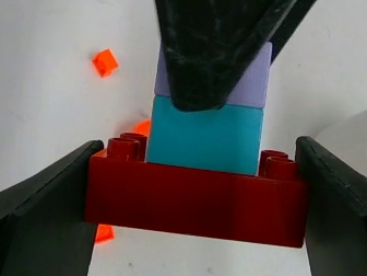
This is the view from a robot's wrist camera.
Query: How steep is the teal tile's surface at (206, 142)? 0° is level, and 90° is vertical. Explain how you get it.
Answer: Normal (right, down, forward): (-0.06, 0.15, -0.99)
Up: (0.50, -0.26, -0.83)
Result: 42 deg.
